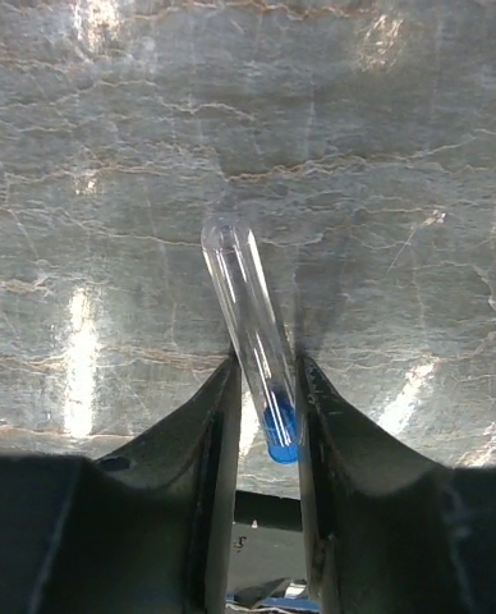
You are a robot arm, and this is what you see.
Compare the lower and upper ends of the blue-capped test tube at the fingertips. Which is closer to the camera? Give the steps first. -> Ends: upper (221, 215); lower (292, 462)
Axis, lower to upper (right, down, forward): (-0.23, -0.80, -0.55)
Result: Upper.
